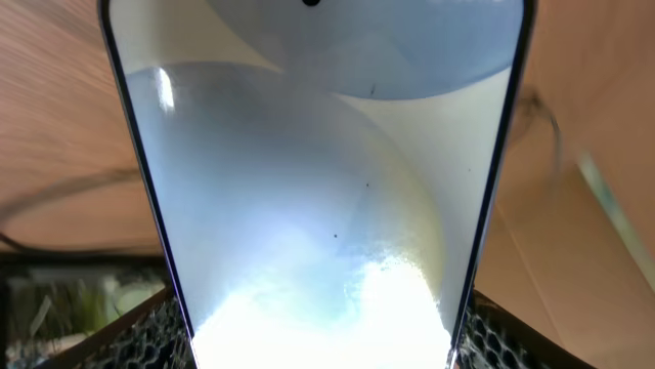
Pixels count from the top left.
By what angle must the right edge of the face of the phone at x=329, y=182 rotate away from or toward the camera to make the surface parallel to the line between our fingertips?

Turn it 1 degree away from the camera

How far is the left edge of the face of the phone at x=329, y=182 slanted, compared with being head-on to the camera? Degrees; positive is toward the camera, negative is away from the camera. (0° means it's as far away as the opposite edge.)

-1

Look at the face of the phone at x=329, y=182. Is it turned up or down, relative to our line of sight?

Down

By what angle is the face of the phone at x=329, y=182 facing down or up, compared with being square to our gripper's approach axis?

3 degrees up

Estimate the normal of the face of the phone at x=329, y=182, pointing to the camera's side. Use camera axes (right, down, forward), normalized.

[-0.02, 0.38, -0.92]

